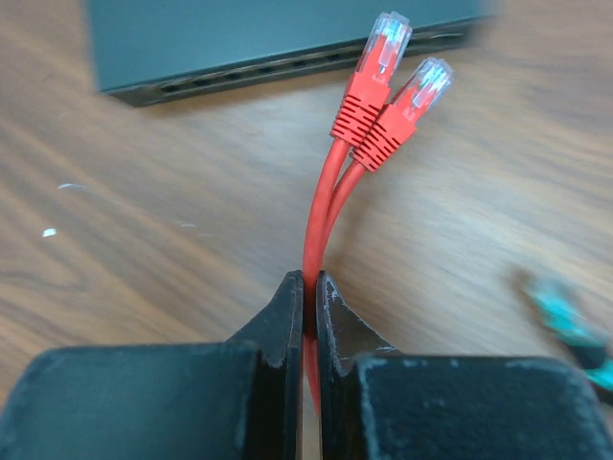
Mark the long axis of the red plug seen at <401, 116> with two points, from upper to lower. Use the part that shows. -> <443, 61> and <363, 166>
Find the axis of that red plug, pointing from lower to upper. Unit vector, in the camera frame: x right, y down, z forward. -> [0.59, -0.77, -0.23]
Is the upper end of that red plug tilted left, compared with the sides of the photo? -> no
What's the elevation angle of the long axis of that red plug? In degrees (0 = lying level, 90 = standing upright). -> 6 degrees
